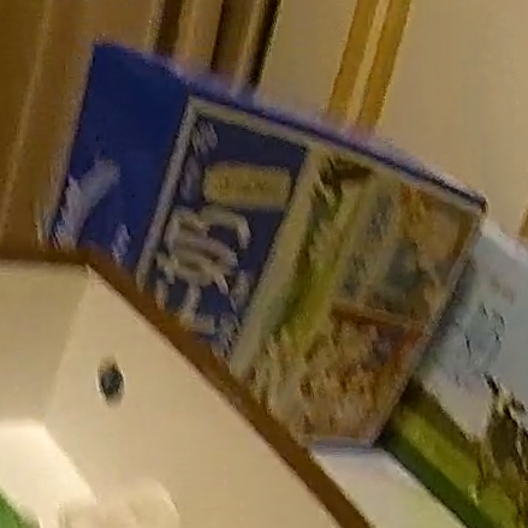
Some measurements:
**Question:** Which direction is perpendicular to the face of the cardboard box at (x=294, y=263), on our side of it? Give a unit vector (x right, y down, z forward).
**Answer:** (0.57, 0.47, -0.68)

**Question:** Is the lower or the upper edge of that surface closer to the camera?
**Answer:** upper

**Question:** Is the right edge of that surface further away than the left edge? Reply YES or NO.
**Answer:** YES

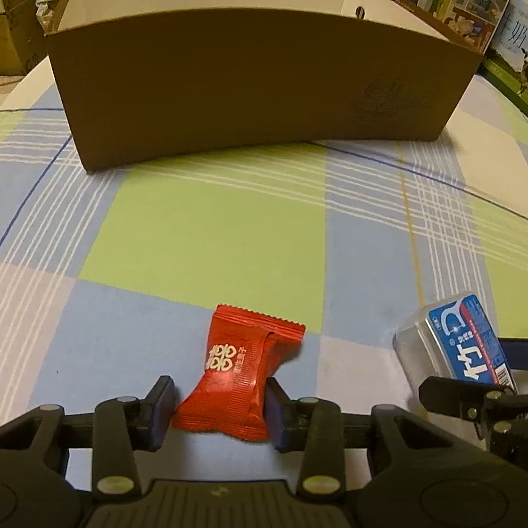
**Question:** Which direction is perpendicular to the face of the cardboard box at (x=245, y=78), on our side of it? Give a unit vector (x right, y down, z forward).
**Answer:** (0.29, 0.86, -0.43)

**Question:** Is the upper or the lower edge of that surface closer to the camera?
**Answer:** upper

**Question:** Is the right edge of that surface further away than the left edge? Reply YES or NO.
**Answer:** YES

